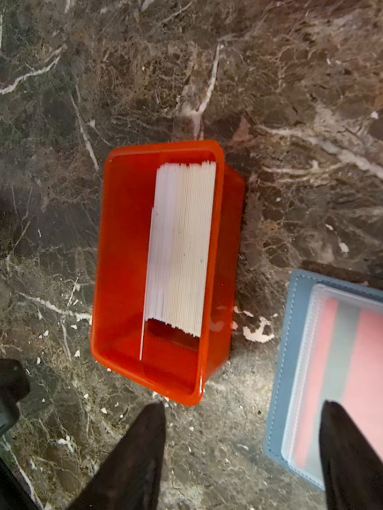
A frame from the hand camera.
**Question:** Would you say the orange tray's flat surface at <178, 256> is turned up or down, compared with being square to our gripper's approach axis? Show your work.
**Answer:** Normal (right, down, forward): x=-0.70, y=0.01, z=-0.72
Fingers: x=0.12, y=-0.49, z=0.86
Result: Up.

